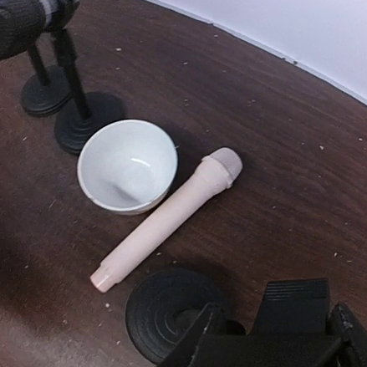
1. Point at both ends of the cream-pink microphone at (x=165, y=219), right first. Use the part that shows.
(x=236, y=153) and (x=96, y=286)
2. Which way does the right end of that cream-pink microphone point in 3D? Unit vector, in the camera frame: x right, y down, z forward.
(0.73, -0.65, 0.21)
